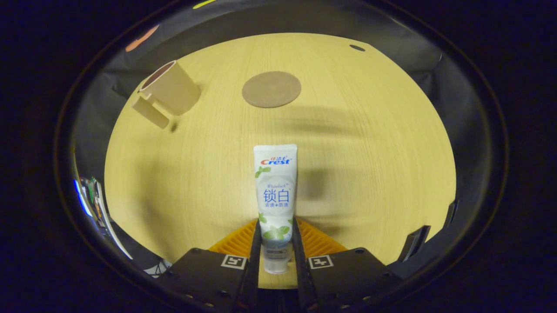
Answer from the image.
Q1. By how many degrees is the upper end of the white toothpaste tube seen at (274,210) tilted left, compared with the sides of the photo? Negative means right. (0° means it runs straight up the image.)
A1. 3

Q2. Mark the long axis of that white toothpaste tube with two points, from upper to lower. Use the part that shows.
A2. (272,144) and (278,273)

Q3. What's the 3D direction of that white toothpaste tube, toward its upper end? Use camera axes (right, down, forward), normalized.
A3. [-0.03, -1.00, 0.06]

